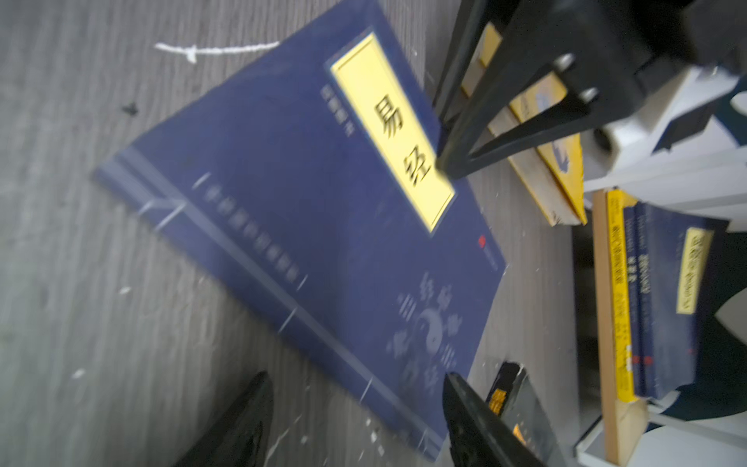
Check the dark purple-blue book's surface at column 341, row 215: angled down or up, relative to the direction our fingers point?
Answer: Up
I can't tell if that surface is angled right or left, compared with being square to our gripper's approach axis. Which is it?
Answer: Right
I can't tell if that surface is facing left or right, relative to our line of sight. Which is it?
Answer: Right
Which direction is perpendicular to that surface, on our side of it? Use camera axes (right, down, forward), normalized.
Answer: [0.63, -0.05, -0.78]
